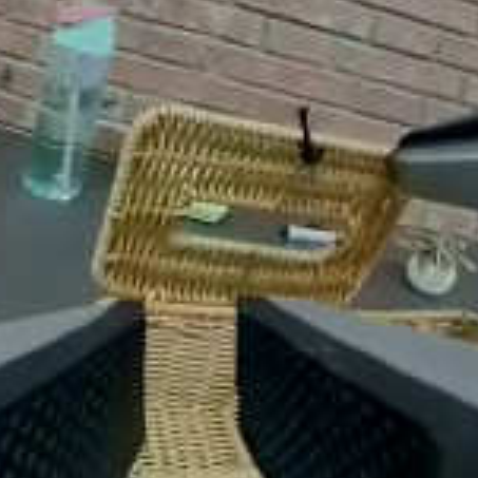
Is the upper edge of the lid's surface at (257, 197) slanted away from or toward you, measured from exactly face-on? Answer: Toward.
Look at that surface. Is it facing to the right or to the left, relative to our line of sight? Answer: Right.
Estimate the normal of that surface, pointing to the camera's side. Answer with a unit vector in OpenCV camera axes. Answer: [0.17, 0.60, -0.78]
